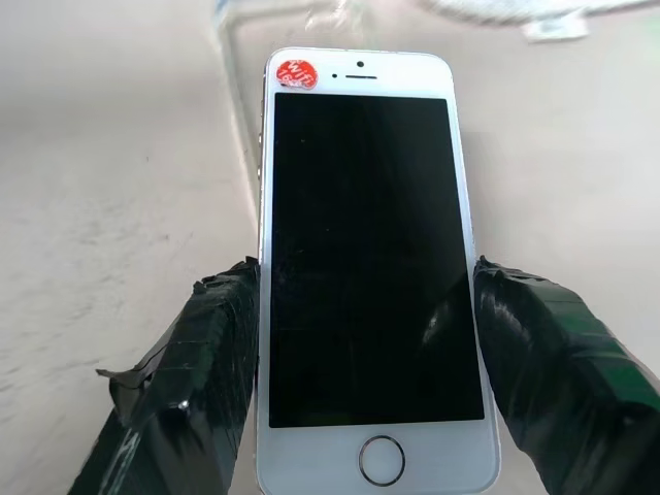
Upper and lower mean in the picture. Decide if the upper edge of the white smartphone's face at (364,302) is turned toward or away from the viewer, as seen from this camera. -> away from the viewer
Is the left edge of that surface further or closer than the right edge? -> closer
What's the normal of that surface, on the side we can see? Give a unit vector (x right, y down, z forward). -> (0.07, -0.32, -0.94)
